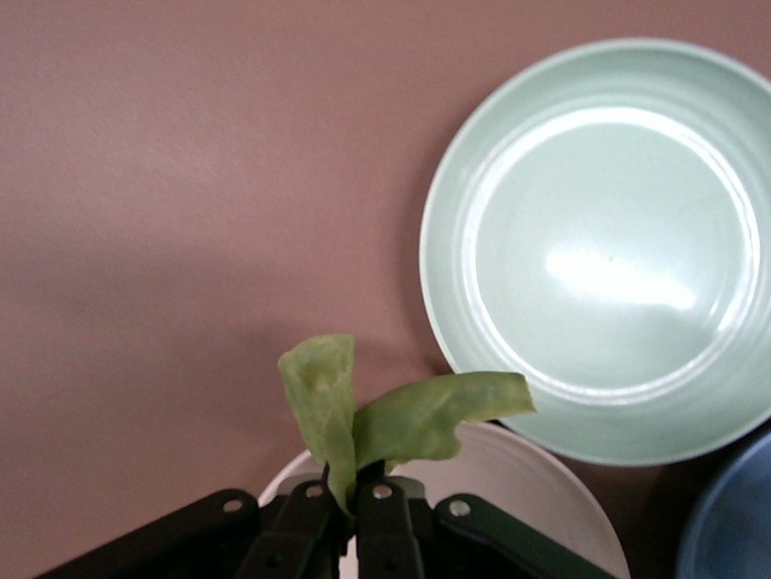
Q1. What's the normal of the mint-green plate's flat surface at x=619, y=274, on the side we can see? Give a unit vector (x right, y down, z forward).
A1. x=-0.03, y=0.02, z=-1.00

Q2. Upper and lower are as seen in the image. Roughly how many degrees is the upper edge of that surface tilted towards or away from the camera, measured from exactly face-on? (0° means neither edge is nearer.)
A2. 0°

